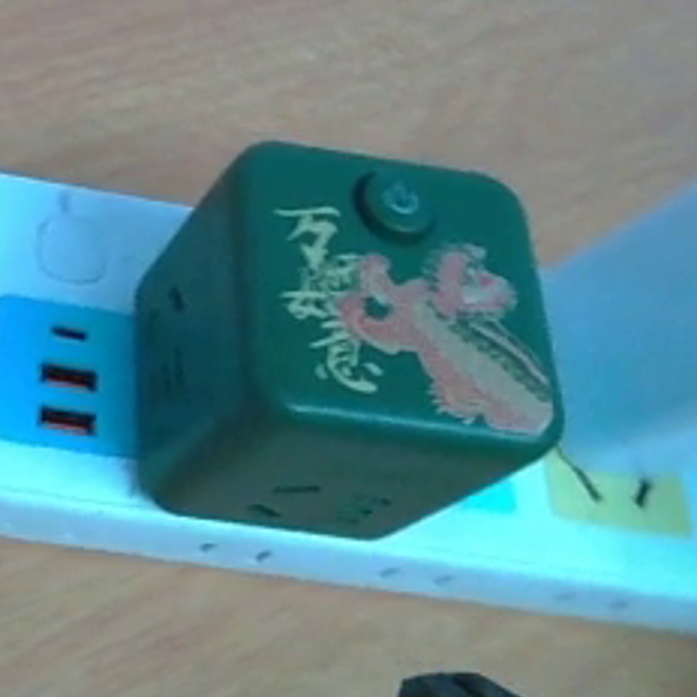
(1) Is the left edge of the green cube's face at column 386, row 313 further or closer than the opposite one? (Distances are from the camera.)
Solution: closer
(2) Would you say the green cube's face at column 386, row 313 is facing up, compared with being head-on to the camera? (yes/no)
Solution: yes
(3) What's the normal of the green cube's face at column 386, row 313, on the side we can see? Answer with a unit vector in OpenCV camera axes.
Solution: [0.47, -0.41, -0.79]
